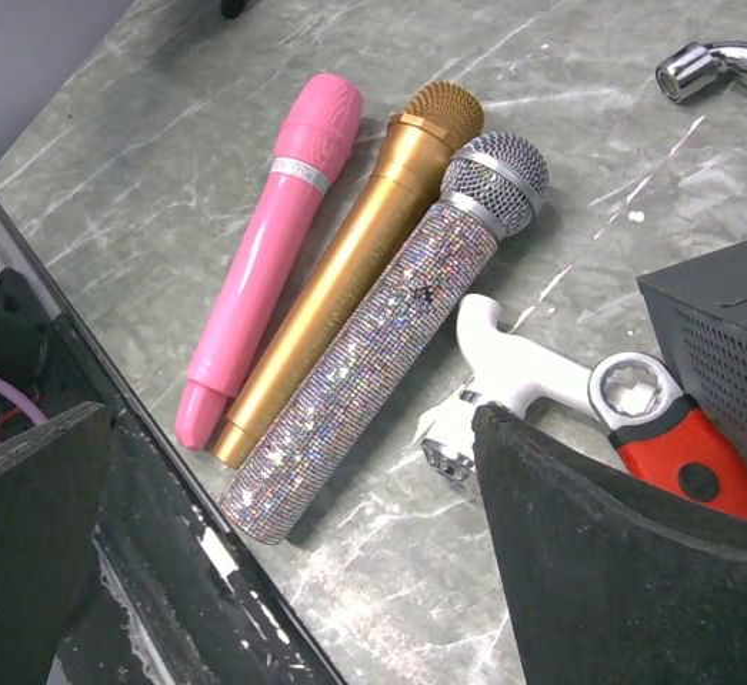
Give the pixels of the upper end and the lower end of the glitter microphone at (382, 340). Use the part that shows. (529, 142) and (241, 528)
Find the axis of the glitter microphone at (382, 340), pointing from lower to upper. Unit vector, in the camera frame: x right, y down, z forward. [0.60, -0.80, 0.04]
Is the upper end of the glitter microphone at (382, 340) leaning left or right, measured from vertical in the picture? right
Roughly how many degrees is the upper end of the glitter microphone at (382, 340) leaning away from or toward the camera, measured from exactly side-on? 3 degrees away
